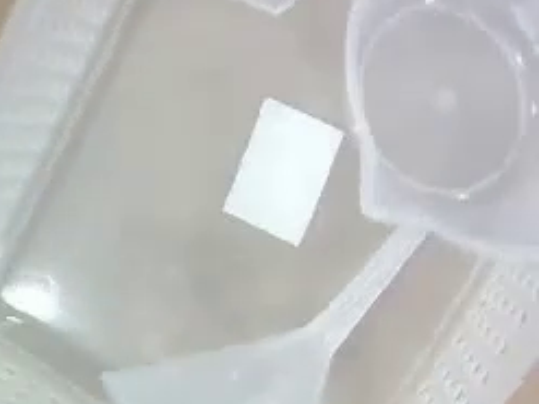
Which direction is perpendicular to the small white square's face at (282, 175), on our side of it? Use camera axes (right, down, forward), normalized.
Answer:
x=-0.03, y=0.08, z=-1.00
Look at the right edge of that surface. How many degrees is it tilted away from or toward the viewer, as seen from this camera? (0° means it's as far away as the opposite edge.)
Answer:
toward by 1°
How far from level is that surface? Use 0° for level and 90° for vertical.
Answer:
0°
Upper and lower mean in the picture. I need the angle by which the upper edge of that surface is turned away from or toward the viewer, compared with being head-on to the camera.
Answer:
toward by 3°
